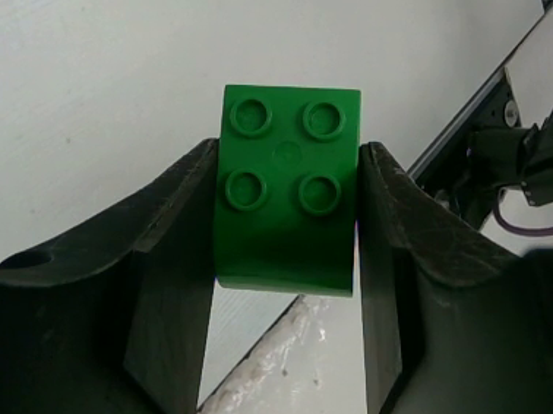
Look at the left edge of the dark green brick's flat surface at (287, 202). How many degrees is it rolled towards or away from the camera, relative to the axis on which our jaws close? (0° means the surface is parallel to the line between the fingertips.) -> 3° away
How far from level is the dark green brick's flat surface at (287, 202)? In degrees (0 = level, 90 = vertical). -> 49°
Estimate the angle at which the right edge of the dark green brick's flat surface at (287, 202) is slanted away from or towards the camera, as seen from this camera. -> 5° towards
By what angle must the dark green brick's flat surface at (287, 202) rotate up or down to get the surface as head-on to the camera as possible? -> turn it 1° down
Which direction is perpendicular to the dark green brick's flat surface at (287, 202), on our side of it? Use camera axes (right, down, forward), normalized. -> [-0.11, 0.00, -0.99]
